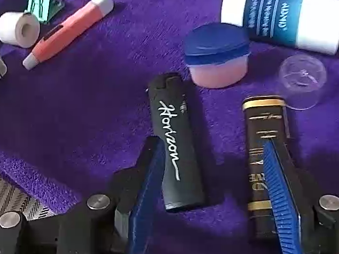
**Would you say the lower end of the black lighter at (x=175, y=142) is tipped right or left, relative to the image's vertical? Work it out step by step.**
Ends: lower (x=189, y=210); upper (x=163, y=73)
Result: Right

